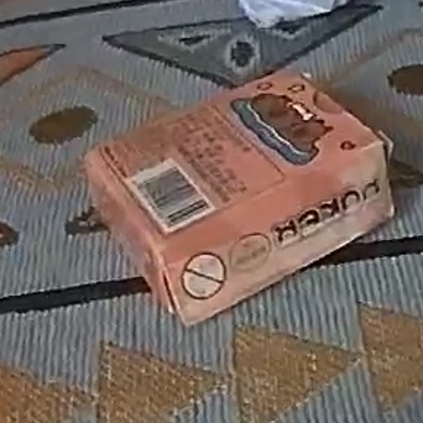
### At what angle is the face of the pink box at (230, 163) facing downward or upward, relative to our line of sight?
Up by 52°

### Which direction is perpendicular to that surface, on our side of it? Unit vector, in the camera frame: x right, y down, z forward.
[-0.14, -0.75, -0.65]

